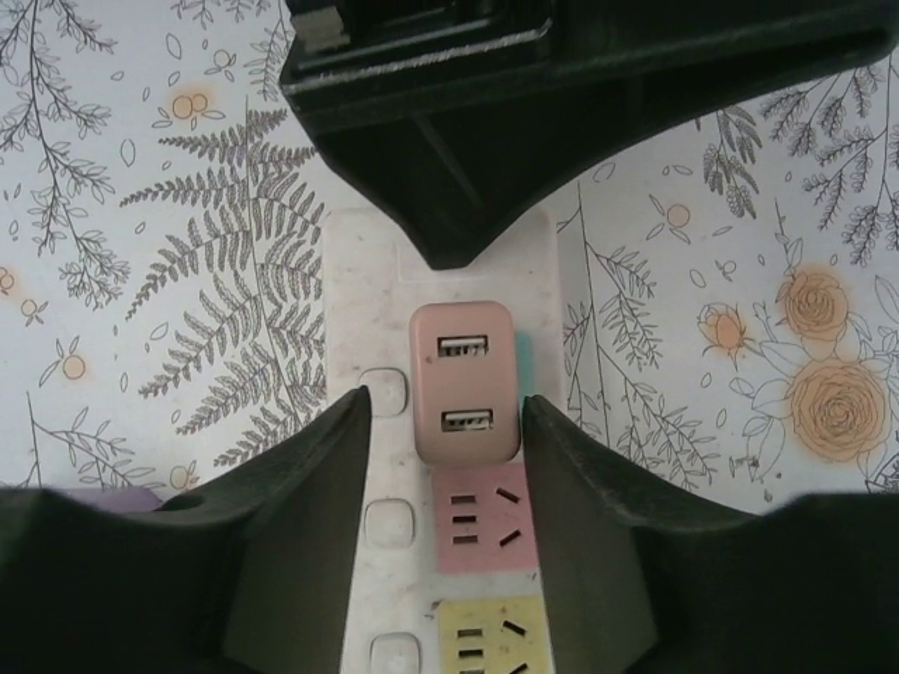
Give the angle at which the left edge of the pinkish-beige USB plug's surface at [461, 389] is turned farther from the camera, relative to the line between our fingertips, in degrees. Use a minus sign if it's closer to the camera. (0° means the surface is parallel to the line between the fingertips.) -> -2
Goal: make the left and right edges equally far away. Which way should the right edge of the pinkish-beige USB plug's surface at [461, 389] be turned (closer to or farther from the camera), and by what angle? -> turn it 3° closer to the camera
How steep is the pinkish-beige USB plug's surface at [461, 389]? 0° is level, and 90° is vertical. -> 2°
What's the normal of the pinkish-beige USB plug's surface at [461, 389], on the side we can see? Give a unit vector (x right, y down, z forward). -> (0.03, -0.09, -1.00)
